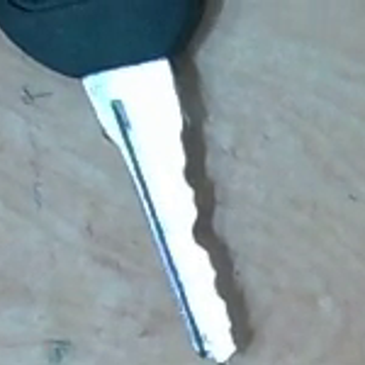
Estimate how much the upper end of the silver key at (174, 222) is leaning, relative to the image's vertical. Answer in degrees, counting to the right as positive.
-18
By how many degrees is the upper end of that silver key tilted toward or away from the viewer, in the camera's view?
8 degrees toward.
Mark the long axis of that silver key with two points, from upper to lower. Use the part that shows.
(124, 65) and (220, 364)
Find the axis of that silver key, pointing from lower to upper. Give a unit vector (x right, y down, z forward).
[-0.26, -0.96, -0.11]
